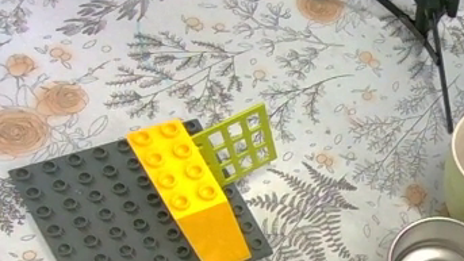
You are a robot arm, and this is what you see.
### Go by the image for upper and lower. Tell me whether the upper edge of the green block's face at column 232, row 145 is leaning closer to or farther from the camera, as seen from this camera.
Closer.

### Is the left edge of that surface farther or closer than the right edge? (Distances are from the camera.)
Closer.

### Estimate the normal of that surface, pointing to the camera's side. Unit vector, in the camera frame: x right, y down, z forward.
x=0.53, y=0.69, z=-0.50

